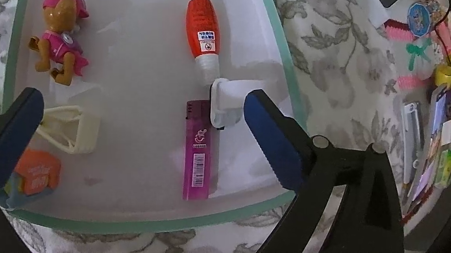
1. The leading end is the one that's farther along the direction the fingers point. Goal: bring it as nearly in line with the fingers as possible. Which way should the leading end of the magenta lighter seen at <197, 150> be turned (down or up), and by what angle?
turn it 47° down
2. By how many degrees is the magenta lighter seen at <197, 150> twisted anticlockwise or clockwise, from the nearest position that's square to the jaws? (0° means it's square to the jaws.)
3° clockwise
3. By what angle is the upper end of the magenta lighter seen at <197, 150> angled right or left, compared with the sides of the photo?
1° right
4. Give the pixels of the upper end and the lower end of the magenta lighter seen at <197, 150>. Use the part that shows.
<197, 100> and <196, 199>
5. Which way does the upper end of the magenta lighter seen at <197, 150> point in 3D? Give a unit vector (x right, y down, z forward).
[-0.05, -1.00, 0.04]
